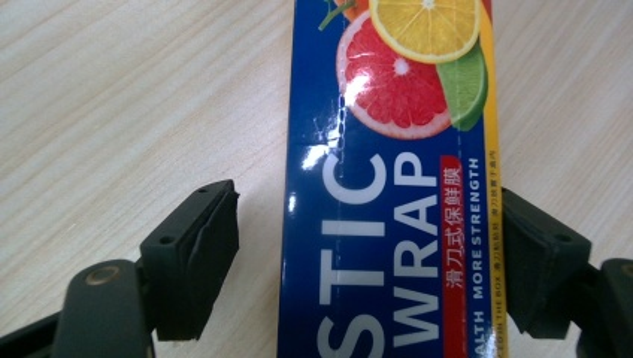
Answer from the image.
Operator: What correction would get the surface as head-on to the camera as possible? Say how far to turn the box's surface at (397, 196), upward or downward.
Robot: turn it 7 deg down
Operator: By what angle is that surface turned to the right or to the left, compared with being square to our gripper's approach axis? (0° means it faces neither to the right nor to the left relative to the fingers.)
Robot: 3 deg right
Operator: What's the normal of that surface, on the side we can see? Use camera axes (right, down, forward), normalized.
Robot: (0.05, -0.16, -0.99)
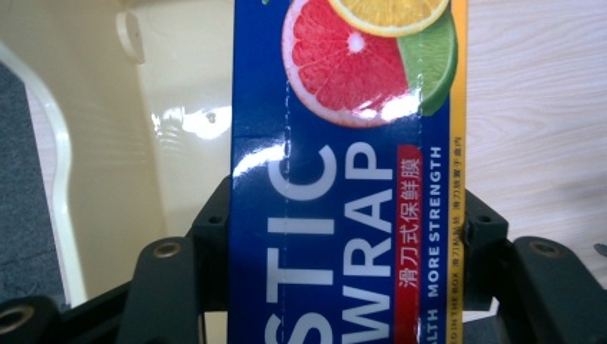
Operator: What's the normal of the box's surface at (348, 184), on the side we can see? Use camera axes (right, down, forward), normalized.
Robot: (-0.01, 0.00, -1.00)
